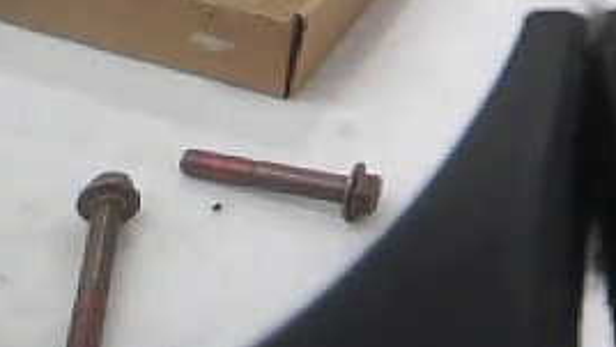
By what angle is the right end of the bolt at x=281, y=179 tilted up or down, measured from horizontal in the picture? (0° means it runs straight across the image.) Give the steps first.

Ends: right x=379, y=195; left x=180, y=162
Result: down by 9°

